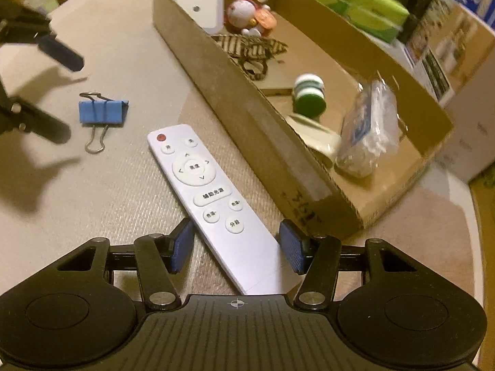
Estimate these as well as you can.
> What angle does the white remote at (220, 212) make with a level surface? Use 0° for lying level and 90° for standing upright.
14 degrees
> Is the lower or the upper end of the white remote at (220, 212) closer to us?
Lower
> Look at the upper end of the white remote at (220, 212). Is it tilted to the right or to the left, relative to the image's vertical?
Left
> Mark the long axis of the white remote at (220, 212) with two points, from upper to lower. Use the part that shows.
(165, 123) and (279, 298)
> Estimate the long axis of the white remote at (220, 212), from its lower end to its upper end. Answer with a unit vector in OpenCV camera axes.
[-0.53, -0.68, 0.51]
